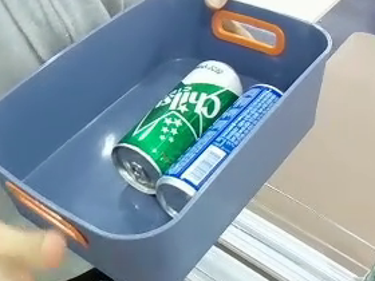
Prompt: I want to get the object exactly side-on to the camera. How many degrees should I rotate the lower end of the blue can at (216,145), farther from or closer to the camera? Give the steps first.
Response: Ends: lower (158,205); upper (274,85)
Axis, upper to lower (right, down, forward): x=-0.60, y=0.61, z=-0.52
Result: turn it 34° farther from the camera

